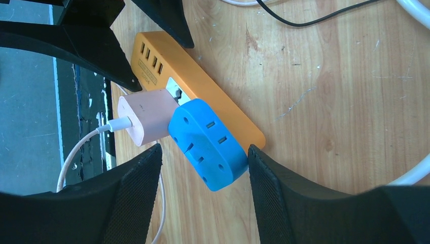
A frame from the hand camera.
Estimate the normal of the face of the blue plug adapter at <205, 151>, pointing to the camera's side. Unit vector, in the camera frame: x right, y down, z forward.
x=-0.66, y=0.37, z=-0.65
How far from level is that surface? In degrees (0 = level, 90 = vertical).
26°
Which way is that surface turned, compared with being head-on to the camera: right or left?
Left
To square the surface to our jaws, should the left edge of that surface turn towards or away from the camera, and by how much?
Turn it 42° towards the camera
